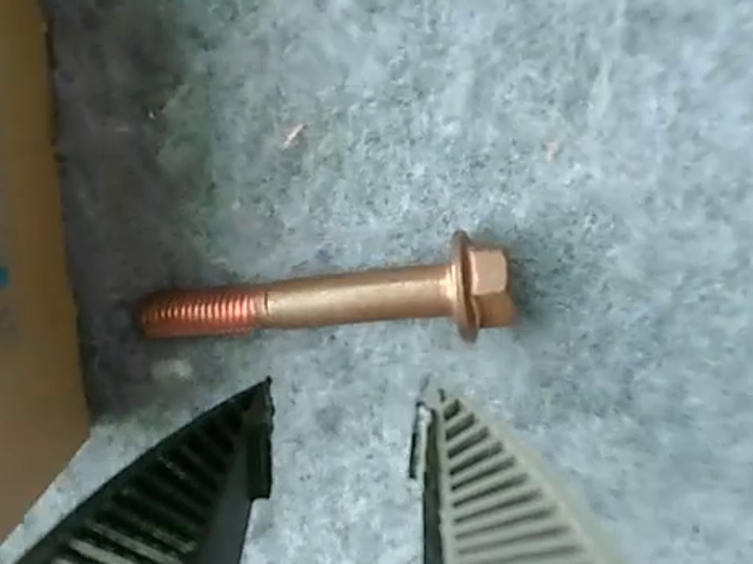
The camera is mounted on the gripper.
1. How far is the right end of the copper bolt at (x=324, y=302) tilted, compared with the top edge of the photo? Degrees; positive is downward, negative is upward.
-6
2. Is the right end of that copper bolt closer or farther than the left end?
Closer.
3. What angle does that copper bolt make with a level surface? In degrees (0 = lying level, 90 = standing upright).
2 degrees.
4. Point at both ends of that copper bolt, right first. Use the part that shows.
(x=513, y=283) and (x=137, y=320)
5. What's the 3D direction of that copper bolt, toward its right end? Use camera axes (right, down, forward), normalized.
(0.98, -0.10, -0.19)
